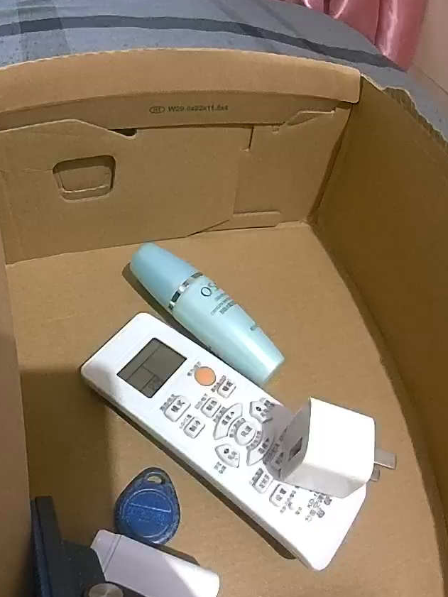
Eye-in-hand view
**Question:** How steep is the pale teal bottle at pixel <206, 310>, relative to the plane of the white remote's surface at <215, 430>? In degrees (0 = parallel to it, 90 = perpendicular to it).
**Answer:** 8 deg

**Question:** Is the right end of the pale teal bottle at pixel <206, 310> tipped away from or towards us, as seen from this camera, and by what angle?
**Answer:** Towards us by 15 deg

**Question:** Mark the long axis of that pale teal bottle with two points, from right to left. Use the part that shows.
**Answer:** <271, 375> and <137, 250>

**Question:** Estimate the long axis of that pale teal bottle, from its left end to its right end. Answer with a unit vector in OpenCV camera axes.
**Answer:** (0.74, 0.63, -0.24)

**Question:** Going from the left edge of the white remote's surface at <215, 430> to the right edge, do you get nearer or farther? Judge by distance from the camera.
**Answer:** Farther

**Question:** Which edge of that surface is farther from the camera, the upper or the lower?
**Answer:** The upper edge

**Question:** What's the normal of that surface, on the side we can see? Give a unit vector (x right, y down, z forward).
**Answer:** (0.14, -0.67, -0.73)

